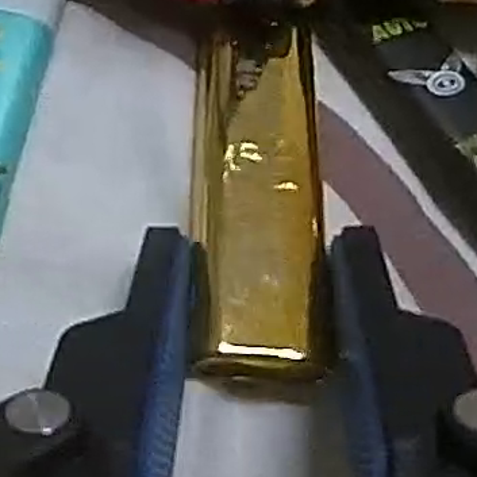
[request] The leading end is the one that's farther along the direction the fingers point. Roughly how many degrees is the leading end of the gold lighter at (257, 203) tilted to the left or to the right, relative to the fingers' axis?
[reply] 1° left
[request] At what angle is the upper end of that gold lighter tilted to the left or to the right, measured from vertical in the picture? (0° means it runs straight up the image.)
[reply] 2° left
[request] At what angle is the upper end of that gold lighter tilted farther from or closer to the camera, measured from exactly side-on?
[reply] 30° farther
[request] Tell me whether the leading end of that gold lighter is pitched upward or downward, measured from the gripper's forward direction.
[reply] up
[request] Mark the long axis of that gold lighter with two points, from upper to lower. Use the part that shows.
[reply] (253, 24) and (262, 381)
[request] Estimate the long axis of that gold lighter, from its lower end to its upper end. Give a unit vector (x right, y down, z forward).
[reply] x=-0.01, y=-0.90, z=0.44
